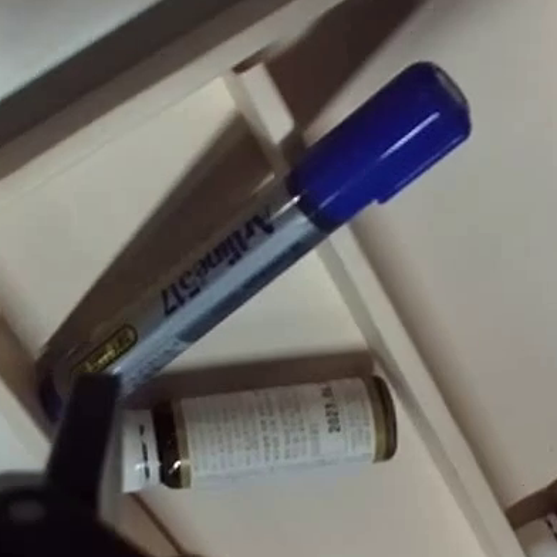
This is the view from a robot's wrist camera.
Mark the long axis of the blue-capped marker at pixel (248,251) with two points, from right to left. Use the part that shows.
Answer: (455,84) and (47,414)
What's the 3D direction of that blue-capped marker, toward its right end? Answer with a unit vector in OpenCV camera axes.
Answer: x=0.74, y=-0.58, z=-0.35
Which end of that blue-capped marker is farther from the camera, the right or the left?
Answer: Left.
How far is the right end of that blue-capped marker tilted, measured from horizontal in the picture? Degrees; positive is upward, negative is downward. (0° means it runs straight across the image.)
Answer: 39
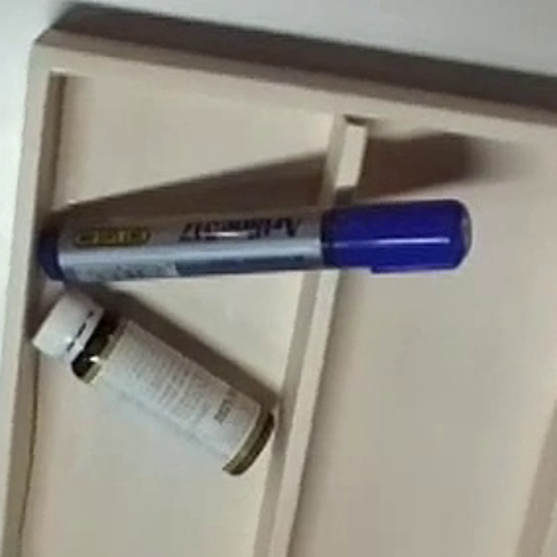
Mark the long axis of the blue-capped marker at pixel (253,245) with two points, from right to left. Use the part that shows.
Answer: (469,233) and (38,257)
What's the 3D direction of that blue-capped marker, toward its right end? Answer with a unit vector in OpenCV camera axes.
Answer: x=0.96, y=-0.05, z=-0.28
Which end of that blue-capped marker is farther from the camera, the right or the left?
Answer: Left.
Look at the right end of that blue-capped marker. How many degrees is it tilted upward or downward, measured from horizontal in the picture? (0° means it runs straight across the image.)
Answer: 3 degrees up.
